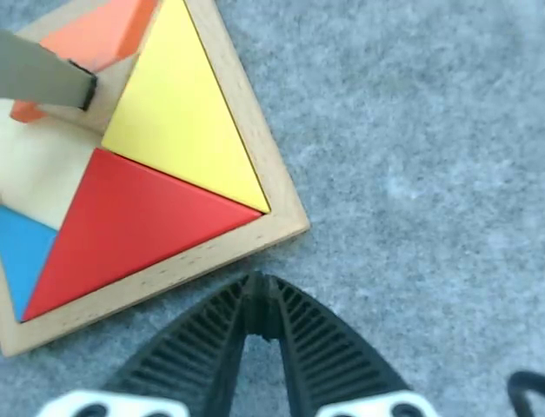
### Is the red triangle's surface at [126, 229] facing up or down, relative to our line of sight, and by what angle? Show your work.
Normal (right, down, forward): [-0.18, -0.11, -0.98]
Result: Up by 4°.

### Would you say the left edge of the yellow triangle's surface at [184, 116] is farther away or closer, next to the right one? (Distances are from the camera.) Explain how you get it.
Normal (right, down, forward): [-0.18, -0.13, -0.98]
Result: Farther away.

